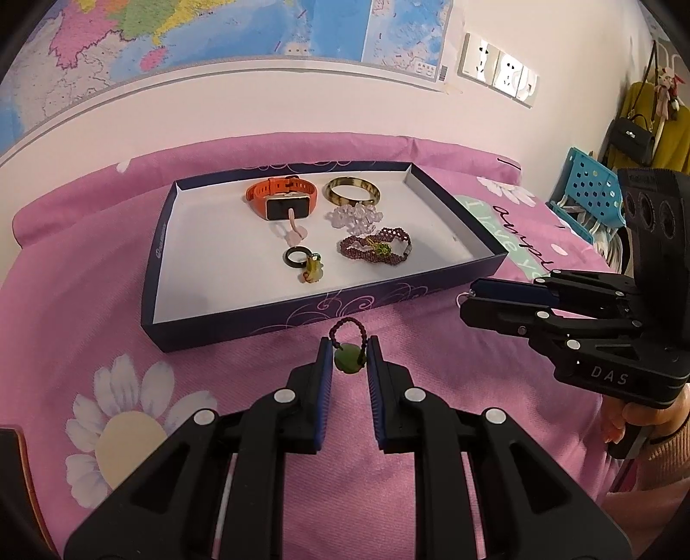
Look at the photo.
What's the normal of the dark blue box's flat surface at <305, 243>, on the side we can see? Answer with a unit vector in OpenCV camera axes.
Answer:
(0.15, -0.66, -0.74)
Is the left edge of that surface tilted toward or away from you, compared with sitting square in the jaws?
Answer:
Toward me
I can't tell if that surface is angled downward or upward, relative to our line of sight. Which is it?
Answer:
Upward
